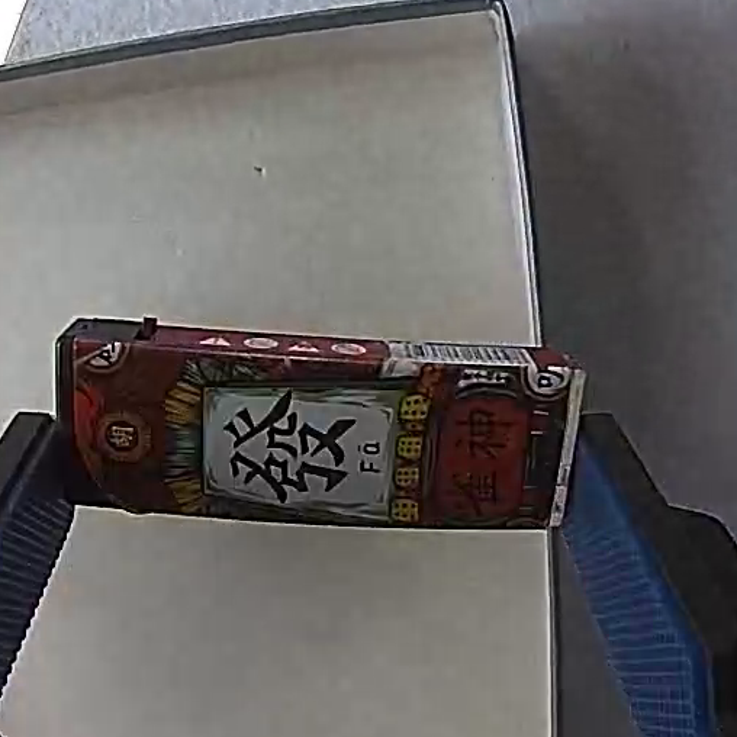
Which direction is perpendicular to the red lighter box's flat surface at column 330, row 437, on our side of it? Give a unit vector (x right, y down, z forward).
x=0.03, y=0.32, z=-0.95
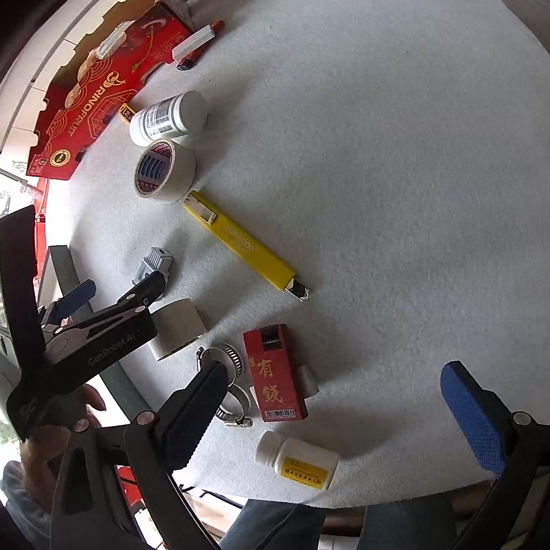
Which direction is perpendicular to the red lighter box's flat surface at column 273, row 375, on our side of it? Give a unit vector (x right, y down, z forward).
x=-0.46, y=-0.17, z=-0.87
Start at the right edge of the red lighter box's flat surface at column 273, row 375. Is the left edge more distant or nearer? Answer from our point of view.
More distant.
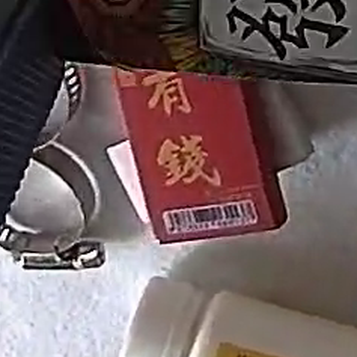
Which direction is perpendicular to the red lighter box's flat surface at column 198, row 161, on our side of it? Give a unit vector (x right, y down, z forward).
x=-0.26, y=0.30, z=-0.92
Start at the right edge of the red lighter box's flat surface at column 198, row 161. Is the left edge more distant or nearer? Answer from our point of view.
More distant.
